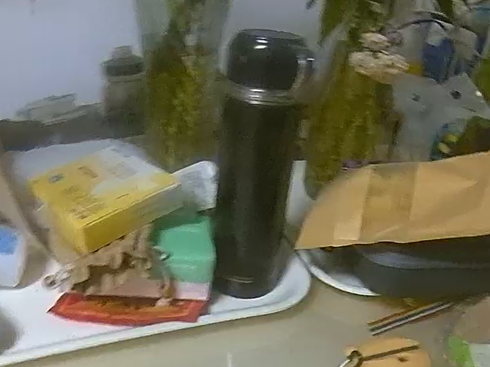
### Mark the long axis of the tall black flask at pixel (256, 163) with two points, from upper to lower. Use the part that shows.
(268, 29) and (246, 299)

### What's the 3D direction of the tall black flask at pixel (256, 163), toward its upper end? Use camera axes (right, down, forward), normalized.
[0.06, -0.88, -0.47]

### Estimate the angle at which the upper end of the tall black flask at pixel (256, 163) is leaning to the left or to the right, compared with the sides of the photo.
5 deg right.

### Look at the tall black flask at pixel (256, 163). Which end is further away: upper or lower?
Lower.

